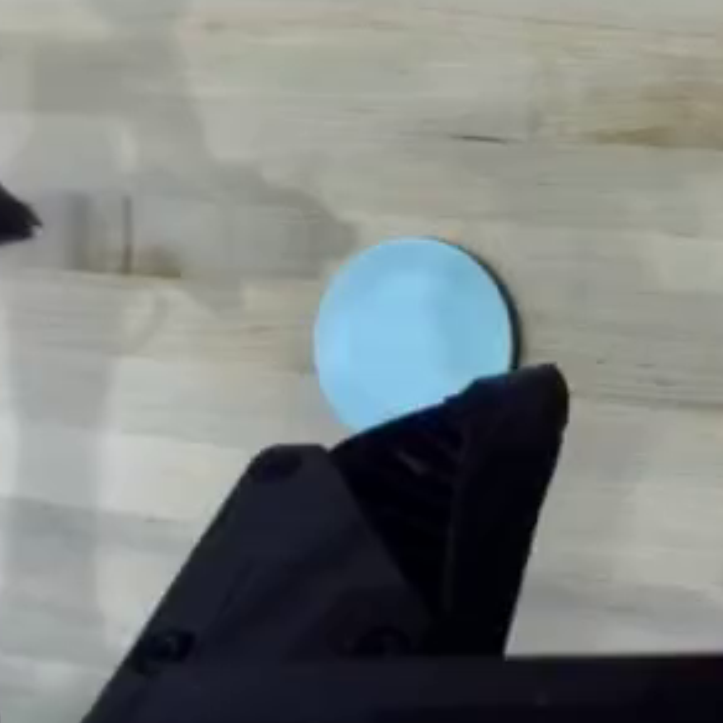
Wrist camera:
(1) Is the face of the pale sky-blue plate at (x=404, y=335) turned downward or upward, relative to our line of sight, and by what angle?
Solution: downward by 1 degree
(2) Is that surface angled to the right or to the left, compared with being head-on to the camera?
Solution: to the left
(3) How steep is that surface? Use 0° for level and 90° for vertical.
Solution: 0 degrees
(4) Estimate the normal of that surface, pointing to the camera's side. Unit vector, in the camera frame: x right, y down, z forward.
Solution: [-0.55, 0.04, -0.83]
